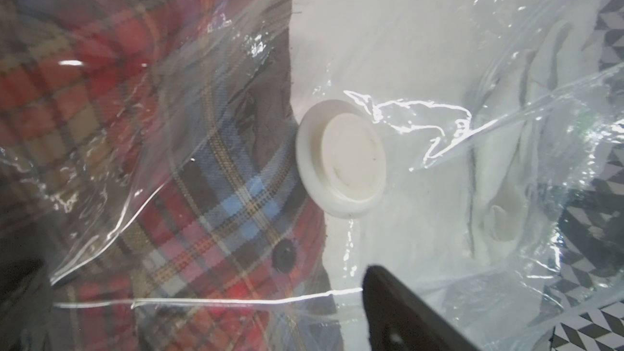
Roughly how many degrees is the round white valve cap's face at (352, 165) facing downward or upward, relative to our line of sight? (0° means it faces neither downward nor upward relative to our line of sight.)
downward by 3°
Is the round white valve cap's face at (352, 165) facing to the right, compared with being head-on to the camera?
yep
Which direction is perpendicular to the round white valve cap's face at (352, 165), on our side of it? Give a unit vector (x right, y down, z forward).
(0.75, 0.07, -0.66)
